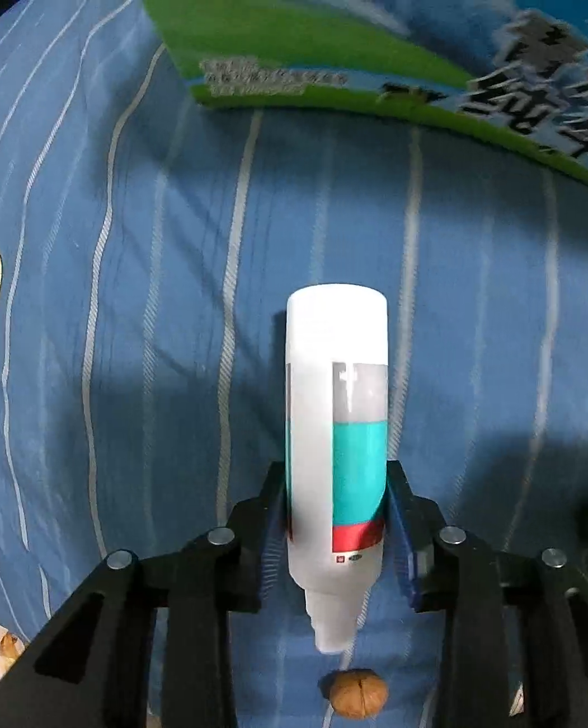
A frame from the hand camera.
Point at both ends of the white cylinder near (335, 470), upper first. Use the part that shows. (337, 284) and (333, 653)
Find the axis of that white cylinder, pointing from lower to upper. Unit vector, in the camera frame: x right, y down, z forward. [0.01, -1.00, 0.00]
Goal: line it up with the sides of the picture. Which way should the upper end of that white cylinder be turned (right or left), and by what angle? Turn it left by 1°.
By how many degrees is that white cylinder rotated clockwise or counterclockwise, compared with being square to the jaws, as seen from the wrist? 0°.
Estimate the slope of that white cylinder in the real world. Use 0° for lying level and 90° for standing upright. 4°.
